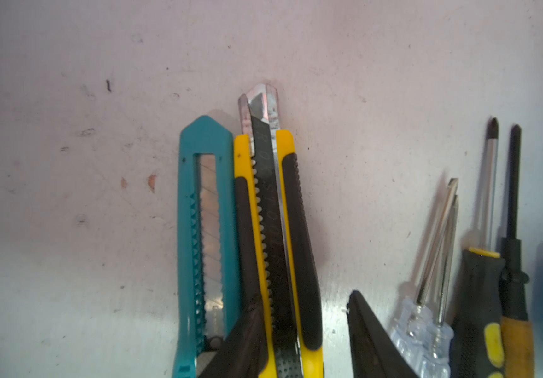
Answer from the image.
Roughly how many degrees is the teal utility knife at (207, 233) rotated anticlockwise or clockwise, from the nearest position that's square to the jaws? Clockwise by 2 degrees
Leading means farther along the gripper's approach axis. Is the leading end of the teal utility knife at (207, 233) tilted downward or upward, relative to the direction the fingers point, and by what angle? Up by 65 degrees
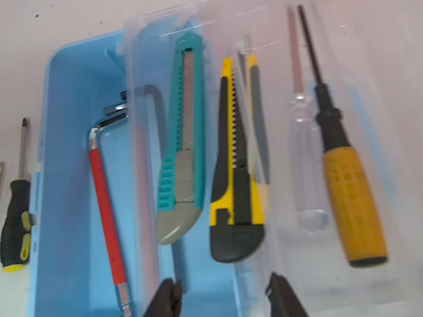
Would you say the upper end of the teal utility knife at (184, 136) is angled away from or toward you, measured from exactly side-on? Away
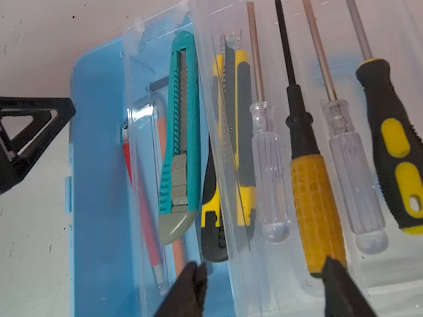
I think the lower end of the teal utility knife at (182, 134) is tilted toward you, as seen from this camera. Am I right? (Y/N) Y
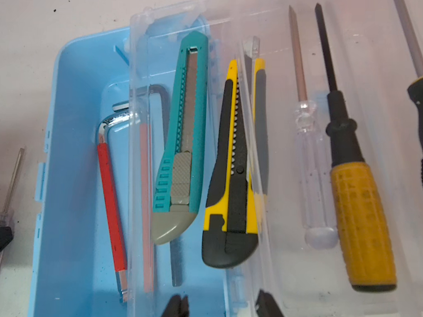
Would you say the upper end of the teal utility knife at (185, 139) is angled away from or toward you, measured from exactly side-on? Away
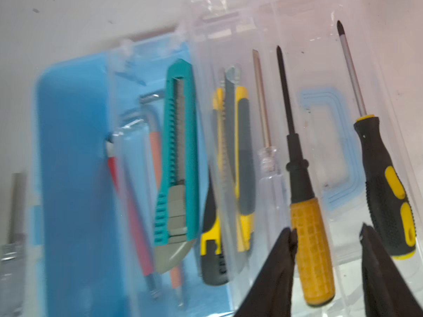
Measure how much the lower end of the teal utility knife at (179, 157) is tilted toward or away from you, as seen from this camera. Toward by 8 degrees
